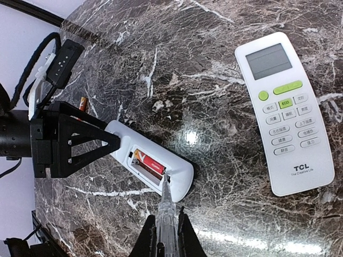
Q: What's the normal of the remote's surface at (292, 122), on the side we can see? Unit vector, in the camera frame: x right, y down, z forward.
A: (-0.54, -0.13, -0.83)
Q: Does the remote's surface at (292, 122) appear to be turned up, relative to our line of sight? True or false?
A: True.
